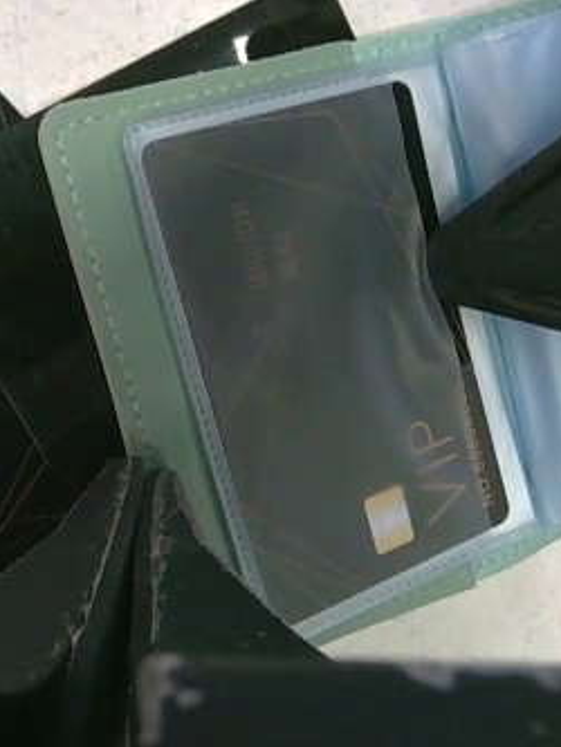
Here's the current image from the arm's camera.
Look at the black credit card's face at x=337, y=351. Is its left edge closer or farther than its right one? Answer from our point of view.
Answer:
closer
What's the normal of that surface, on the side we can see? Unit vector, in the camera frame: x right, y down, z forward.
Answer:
[0.36, 0.07, -0.93]
